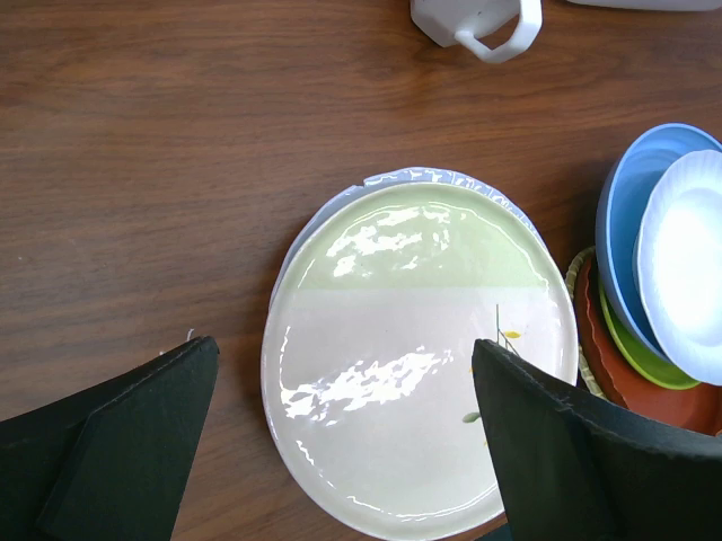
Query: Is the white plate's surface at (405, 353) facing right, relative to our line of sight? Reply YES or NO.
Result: YES
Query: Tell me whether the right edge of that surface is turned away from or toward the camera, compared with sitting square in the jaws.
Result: away
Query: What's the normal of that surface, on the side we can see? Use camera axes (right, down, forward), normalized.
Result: (0.37, -0.07, -0.93)
